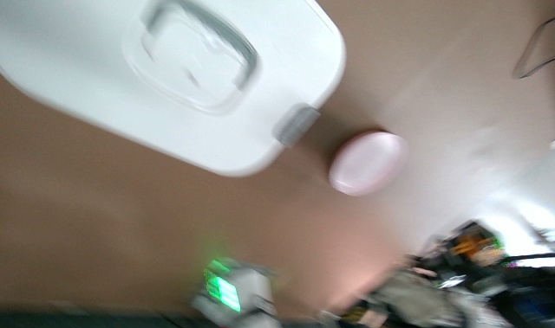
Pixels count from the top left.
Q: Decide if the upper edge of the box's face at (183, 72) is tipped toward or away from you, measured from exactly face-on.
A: toward me
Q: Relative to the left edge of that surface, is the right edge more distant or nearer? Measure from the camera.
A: more distant
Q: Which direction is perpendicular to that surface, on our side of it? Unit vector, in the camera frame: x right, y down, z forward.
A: [0.35, 0.62, -0.70]
